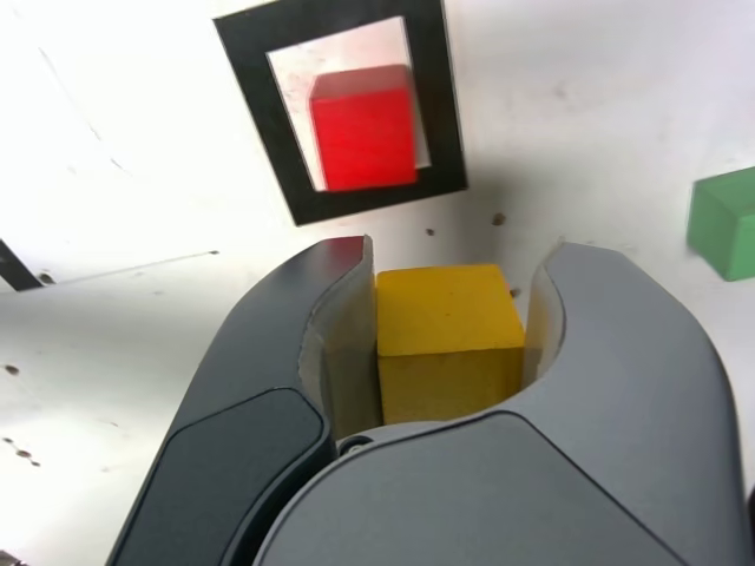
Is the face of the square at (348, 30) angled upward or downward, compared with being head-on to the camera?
Down.
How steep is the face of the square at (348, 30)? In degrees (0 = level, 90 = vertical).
0°.
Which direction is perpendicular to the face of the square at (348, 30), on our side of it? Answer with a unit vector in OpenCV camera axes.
(0.00, 0.61, -0.79)
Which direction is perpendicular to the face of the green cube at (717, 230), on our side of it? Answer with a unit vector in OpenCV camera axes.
(-0.96, 0.20, 0.17)
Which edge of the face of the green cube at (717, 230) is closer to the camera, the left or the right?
Right.
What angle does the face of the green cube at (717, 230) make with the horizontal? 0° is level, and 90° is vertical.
89°.
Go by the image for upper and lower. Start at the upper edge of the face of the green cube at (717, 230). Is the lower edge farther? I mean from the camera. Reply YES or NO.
YES
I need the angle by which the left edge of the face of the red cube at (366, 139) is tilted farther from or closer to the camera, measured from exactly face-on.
Farther by 2°.
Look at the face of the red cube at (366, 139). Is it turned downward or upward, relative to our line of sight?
Down.
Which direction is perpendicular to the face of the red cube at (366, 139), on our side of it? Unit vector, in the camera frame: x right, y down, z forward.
(-0.01, 0.60, -0.80)
